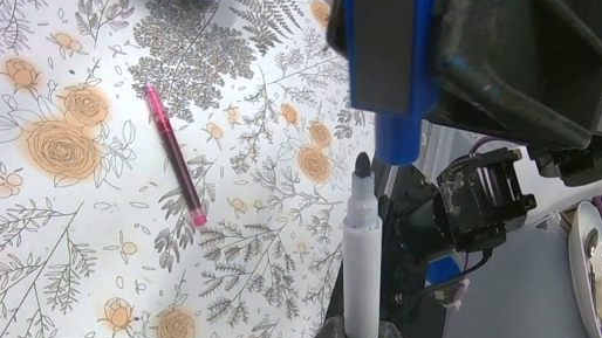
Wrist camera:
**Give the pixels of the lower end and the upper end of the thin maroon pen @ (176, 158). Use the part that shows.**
(202, 225) and (148, 83)

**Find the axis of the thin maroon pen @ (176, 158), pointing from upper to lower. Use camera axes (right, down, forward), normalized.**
x=0.35, y=0.90, z=-0.28

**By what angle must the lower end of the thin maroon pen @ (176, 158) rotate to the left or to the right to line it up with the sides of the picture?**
Turn it left by 21 deg.

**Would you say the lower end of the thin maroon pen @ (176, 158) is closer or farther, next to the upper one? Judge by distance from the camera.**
Closer.

